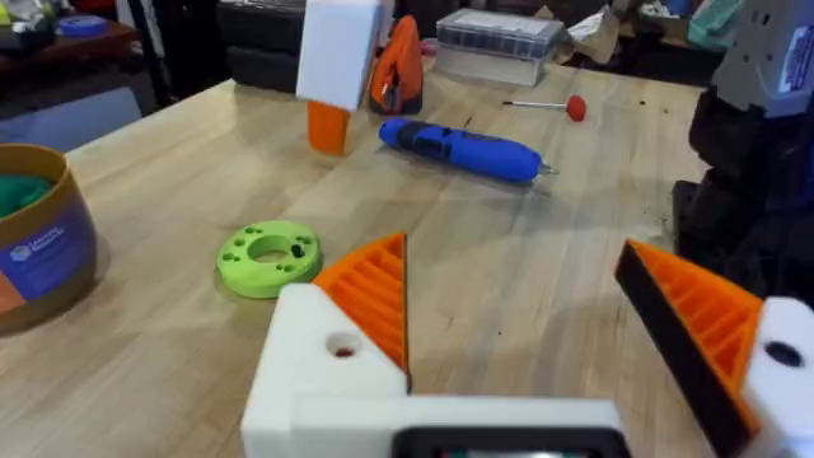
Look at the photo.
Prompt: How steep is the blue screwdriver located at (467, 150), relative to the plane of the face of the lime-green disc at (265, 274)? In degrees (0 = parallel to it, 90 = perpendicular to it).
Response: 1°

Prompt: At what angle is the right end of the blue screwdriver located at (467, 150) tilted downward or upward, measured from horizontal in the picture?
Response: 15° downward

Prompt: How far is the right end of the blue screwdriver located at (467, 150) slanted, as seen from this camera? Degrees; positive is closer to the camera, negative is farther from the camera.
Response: 19

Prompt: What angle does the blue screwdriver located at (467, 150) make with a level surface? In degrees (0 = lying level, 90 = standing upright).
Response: 1°

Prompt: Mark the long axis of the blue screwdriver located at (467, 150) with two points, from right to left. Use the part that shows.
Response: (557, 174) and (380, 126)

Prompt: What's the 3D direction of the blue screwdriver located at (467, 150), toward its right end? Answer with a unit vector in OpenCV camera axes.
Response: (0.87, 0.31, -0.38)

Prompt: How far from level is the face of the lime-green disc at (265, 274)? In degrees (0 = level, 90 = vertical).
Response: 1°

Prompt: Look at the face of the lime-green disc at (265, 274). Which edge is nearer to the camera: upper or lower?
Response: the lower edge

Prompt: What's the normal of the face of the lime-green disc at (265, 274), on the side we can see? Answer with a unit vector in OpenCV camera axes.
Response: (0.02, -0.79, -0.62)

